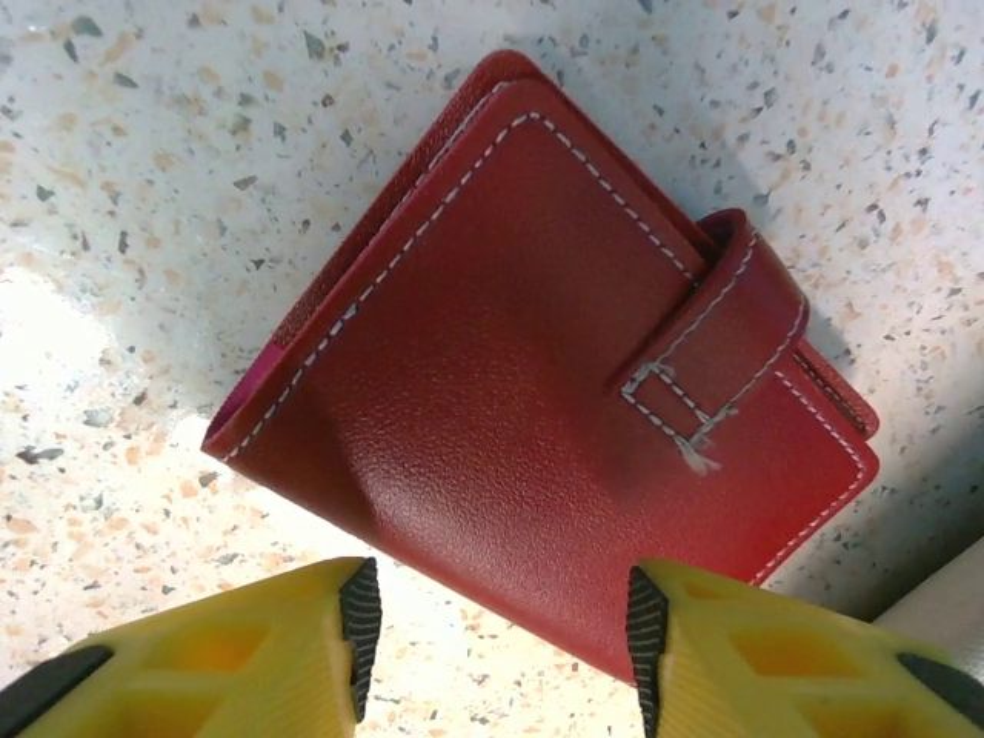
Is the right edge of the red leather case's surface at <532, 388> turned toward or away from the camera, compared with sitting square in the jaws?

away

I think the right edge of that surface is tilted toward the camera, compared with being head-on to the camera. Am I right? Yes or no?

no

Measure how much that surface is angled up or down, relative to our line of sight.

down by 22 degrees

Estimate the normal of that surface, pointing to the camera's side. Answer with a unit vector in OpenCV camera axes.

(0.19, 0.33, -0.92)

